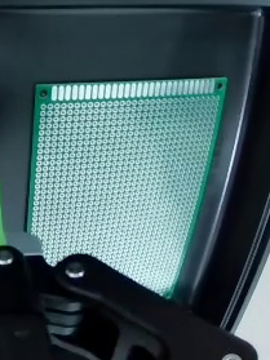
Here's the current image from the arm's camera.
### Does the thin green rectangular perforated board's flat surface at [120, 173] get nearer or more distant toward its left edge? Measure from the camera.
Nearer

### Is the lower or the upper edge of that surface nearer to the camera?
The upper edge

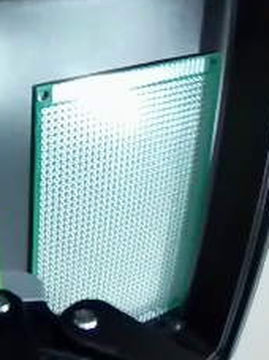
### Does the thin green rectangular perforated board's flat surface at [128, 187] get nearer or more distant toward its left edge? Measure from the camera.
Nearer

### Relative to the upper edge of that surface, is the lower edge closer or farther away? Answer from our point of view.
Farther away

